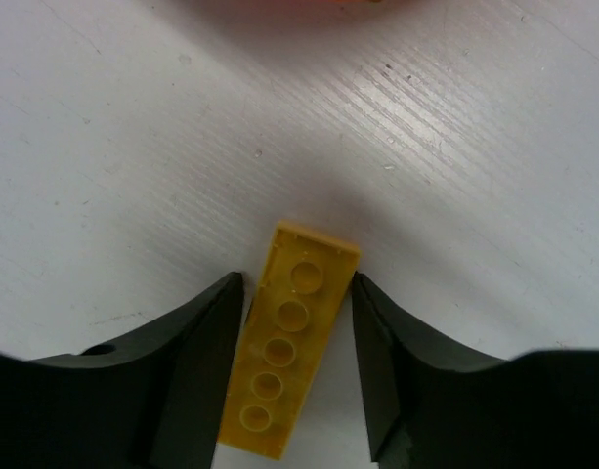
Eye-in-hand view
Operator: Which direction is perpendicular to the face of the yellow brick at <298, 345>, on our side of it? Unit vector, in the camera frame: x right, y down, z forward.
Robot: (-0.09, 0.21, -0.97)
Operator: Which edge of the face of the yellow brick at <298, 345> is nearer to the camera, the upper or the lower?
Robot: upper
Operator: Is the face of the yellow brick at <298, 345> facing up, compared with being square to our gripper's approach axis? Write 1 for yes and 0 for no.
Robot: 1
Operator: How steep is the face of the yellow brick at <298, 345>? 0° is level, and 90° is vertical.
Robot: 1°
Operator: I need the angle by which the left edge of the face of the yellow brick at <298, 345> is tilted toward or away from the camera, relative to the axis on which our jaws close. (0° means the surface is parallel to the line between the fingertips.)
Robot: away by 3°
